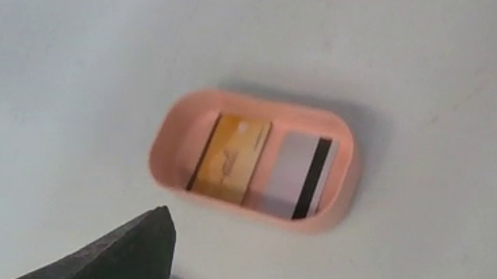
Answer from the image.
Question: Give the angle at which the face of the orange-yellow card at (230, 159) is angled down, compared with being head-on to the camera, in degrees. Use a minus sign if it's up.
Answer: -25

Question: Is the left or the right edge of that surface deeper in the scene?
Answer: Left

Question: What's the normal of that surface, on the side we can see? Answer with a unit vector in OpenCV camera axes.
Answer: (-0.40, -0.41, -0.82)

